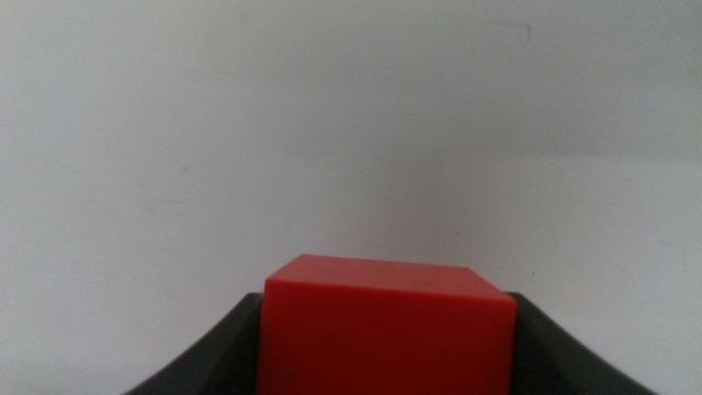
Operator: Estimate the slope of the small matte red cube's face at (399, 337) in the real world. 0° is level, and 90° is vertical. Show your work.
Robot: Normal (right, down, forward): [0.03, -0.12, -0.99]
Up: [-0.01, -0.17, -0.99]
Result: 4°
